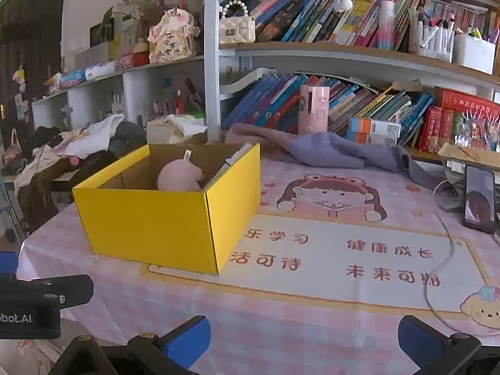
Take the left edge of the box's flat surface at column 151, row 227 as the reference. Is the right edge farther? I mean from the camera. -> no
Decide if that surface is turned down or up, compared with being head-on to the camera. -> down
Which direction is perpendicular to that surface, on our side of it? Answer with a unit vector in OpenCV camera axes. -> x=-0.29, y=0.40, z=-0.87
